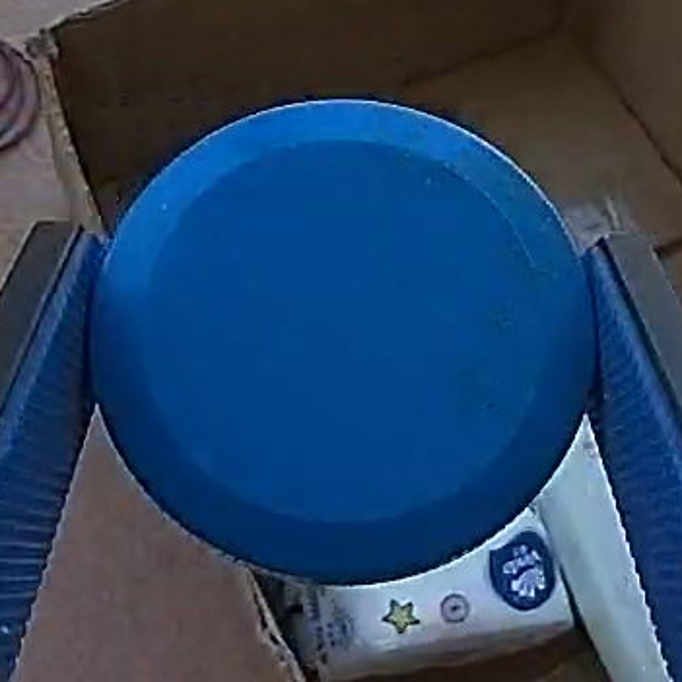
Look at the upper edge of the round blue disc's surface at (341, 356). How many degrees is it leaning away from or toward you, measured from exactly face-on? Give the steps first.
Normal (right, down, forward): (0.03, -0.13, -0.99)
Result: away by 7 degrees

